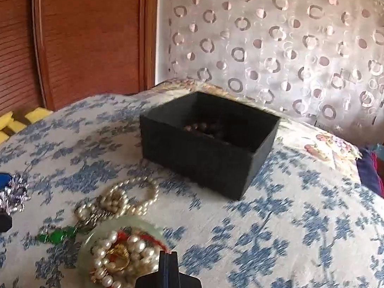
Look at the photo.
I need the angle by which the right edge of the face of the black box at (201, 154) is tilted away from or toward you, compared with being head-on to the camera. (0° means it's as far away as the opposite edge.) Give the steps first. Normal (right, down, forward): (-0.52, 0.39, -0.76)
Result: 33° toward me.
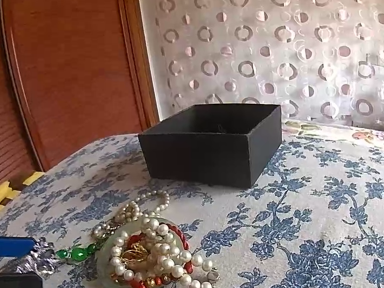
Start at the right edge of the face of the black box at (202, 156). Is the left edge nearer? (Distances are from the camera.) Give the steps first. Normal (right, down, forward): (-0.50, 0.38, -0.78)
Result: No.
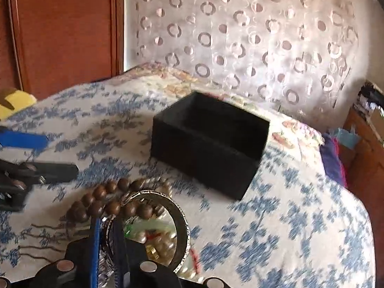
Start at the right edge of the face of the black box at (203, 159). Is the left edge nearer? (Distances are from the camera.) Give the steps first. Normal (right, down, forward): (-0.41, 0.44, -0.80)
Result: No.
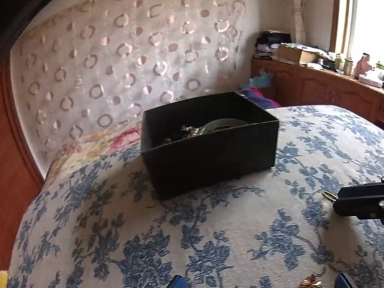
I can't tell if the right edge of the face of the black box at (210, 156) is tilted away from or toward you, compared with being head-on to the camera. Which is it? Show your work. Normal (right, down, forward): (0.21, 0.43, -0.88)
Result: Away from me.
